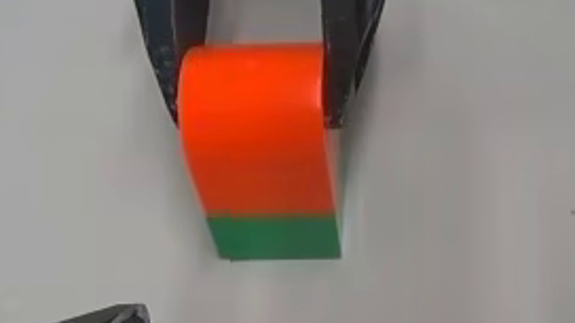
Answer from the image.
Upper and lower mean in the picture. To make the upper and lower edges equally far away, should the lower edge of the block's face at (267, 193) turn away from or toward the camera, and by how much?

Turn it 51 deg toward the camera.

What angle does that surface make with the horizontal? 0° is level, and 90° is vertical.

87 deg.

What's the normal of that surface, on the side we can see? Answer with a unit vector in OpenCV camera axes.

(-0.04, 0.75, -0.66)

